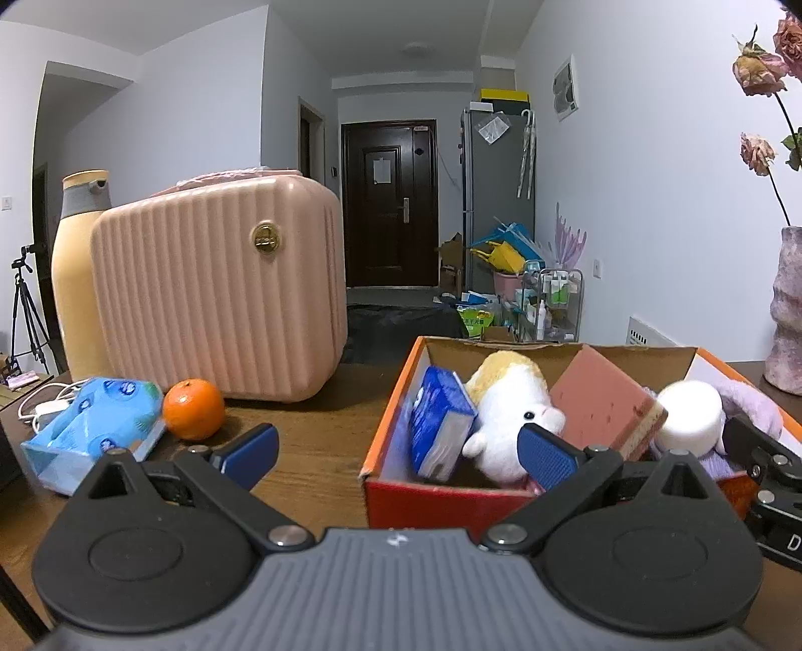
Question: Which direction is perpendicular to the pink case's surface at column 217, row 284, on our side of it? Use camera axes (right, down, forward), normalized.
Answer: [-0.04, 0.29, -0.96]

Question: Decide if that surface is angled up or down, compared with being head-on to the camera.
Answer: Down.

